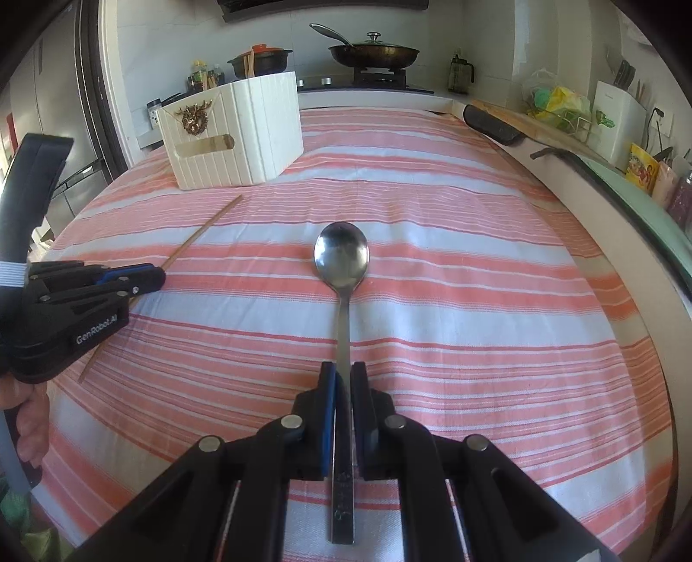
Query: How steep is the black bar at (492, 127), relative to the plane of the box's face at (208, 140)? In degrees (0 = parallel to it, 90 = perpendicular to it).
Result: 81°.
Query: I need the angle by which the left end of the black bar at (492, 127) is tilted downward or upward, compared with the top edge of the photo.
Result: Upward by 29°.
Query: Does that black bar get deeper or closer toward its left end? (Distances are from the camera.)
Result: Deeper.
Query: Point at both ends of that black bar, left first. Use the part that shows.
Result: (462, 111) and (521, 144)
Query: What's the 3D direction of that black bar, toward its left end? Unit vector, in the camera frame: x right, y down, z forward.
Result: x=0.07, y=-0.70, z=0.71
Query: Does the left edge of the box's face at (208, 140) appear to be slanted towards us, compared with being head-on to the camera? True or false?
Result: False.
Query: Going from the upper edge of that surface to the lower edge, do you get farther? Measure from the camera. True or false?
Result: True.
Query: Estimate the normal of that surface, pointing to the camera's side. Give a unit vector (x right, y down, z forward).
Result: x=-0.22, y=0.72, z=-0.66
